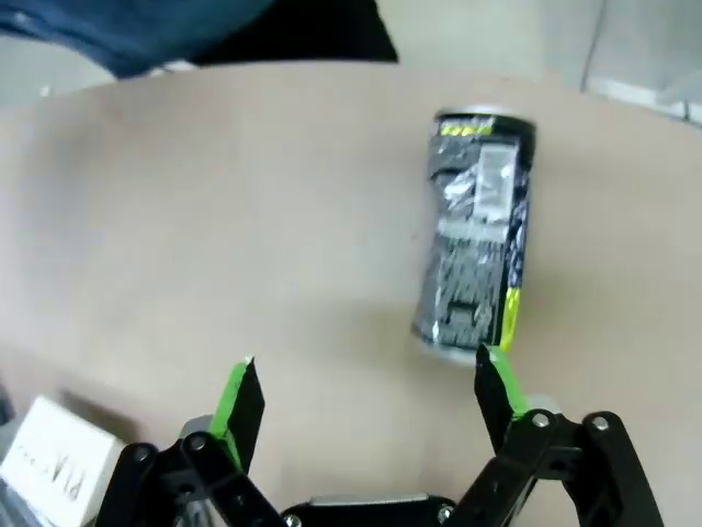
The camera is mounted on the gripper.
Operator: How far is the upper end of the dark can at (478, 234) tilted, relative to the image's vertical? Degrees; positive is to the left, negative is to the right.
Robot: -6
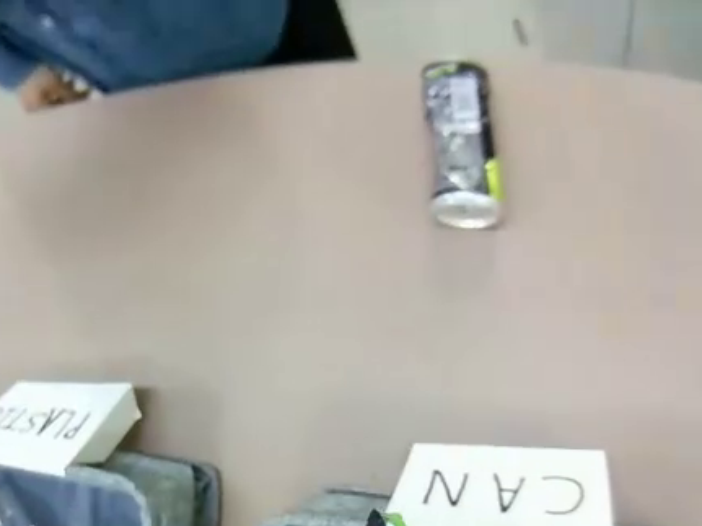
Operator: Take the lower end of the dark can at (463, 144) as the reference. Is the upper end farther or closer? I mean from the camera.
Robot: farther
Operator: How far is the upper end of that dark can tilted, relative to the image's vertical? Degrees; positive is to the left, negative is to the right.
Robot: 6
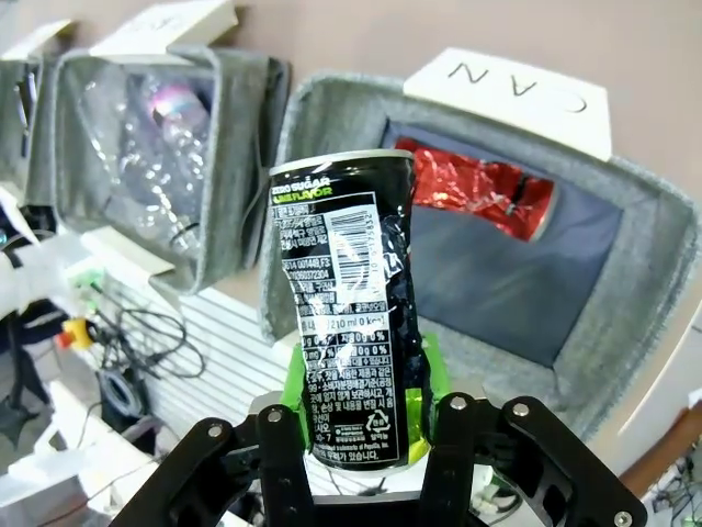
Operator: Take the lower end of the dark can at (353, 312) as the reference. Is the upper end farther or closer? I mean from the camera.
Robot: closer
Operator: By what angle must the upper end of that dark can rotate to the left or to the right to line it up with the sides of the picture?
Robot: turn it 10 degrees right
